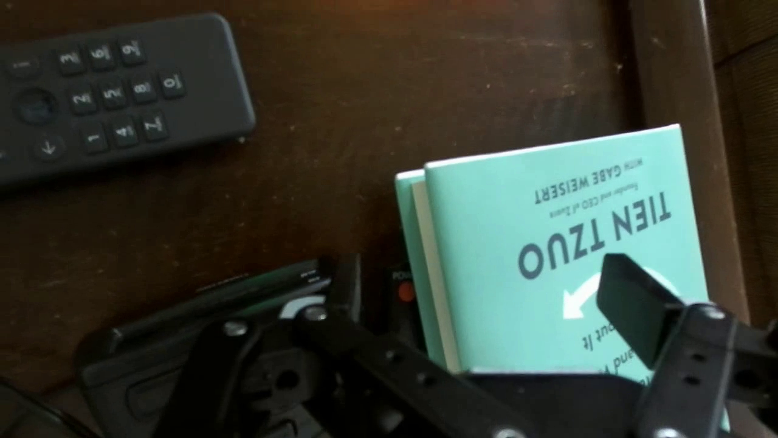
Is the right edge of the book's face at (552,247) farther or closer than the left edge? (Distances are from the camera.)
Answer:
farther
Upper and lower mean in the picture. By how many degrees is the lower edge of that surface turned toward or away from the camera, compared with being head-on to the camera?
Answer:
0 degrees
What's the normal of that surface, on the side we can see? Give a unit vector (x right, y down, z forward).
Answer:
(0.44, -0.05, -0.90)
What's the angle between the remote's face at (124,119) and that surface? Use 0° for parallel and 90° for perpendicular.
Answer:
10 degrees
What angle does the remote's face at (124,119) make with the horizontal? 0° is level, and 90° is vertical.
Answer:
1 degree
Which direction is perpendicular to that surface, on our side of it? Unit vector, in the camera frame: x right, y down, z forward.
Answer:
(0.29, 0.01, -0.96)
